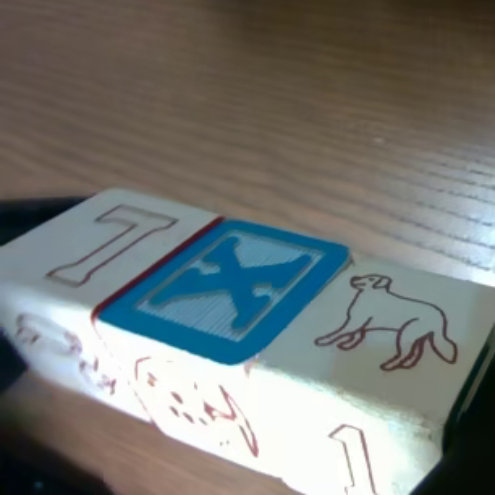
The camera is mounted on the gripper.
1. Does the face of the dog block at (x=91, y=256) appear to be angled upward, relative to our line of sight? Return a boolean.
True
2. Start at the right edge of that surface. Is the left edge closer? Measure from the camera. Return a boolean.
False
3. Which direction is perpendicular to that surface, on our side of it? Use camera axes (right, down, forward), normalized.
[-0.25, -0.78, -0.58]
